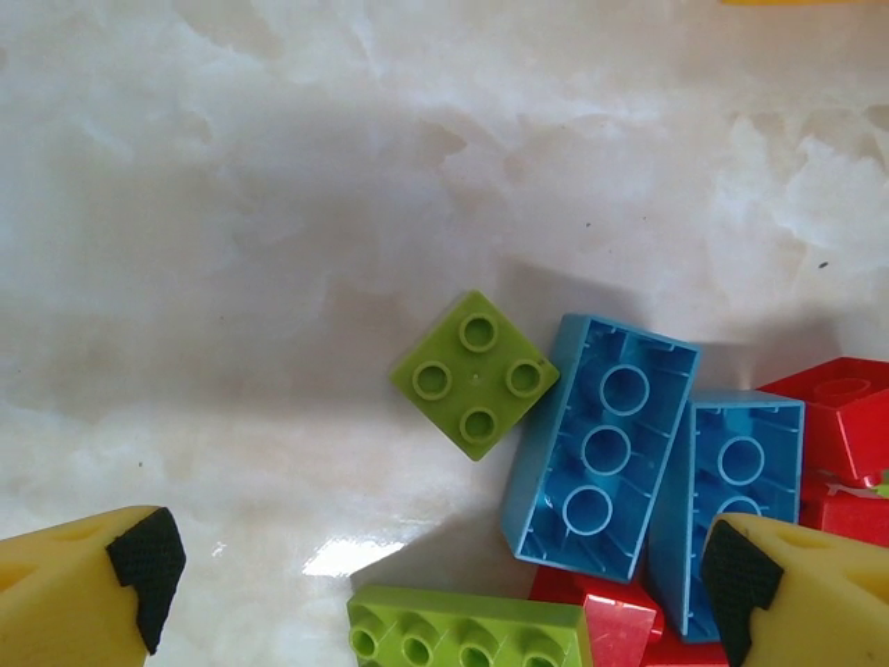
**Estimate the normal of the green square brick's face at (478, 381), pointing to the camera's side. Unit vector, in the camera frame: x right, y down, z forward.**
(0.05, 0.01, -1.00)

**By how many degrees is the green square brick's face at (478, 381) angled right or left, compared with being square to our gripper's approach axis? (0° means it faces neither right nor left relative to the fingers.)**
Right by 2°.

